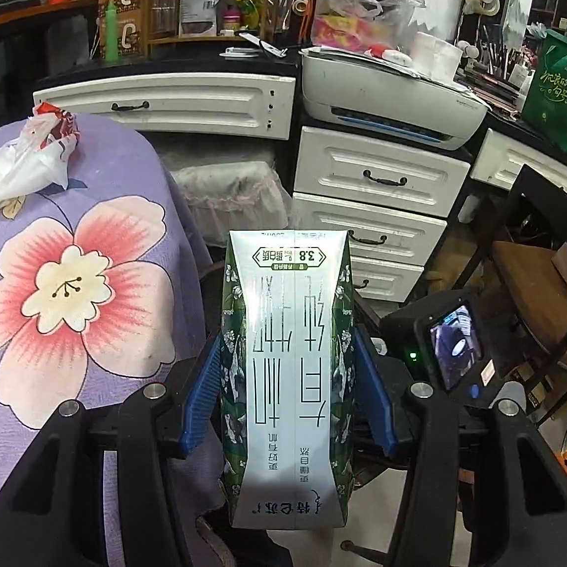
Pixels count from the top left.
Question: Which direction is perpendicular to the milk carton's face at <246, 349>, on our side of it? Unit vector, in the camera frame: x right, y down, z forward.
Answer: [-0.02, -0.18, -0.98]

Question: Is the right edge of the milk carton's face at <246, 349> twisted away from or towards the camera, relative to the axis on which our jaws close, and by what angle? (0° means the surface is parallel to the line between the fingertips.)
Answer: 1° towards the camera

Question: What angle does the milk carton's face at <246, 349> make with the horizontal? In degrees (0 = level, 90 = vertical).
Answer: 31°

